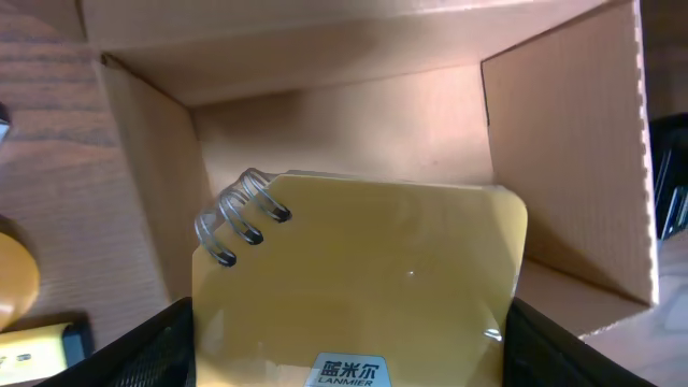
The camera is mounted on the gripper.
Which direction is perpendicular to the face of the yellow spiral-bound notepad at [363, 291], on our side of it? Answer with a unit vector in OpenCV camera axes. x=0.01, y=0.08, z=-1.00
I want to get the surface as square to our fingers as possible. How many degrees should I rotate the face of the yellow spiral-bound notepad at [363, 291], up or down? Turn it 21 deg down.
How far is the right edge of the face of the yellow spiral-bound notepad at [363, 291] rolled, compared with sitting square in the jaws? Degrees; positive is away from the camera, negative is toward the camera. 1
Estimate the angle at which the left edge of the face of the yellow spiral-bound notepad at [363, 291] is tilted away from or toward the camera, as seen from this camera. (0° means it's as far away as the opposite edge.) 4 deg toward.
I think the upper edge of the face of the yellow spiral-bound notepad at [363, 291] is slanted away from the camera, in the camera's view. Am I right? No.
